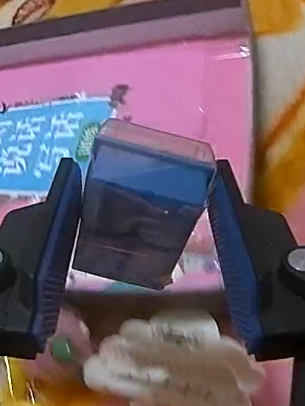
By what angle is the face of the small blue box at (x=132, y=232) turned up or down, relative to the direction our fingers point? 12 degrees down
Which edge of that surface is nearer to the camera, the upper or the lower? the upper edge
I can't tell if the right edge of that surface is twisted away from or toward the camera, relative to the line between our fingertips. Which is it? toward the camera
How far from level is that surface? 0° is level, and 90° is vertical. 74 degrees
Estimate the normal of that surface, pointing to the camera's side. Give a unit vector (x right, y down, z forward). x=-0.14, y=0.69, z=-0.71
